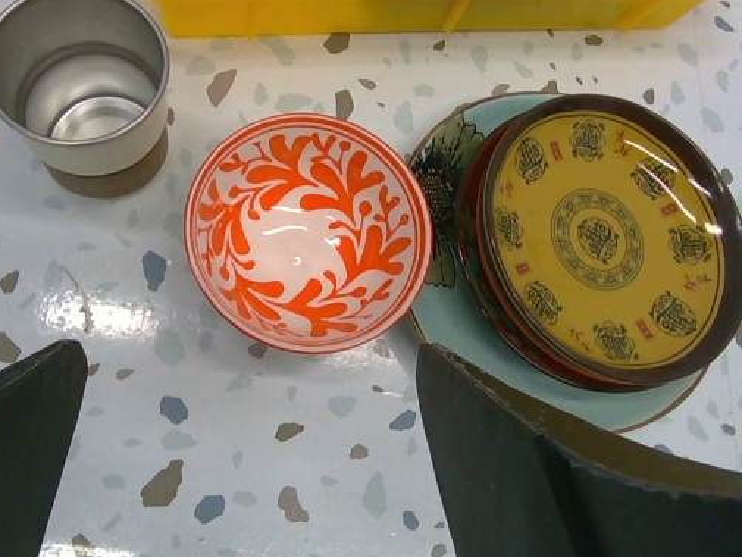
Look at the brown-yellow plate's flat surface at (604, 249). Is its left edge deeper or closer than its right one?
closer
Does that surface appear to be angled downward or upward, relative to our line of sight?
up
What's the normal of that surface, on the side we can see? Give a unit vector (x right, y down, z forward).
x=0.33, y=-0.23, z=-0.92
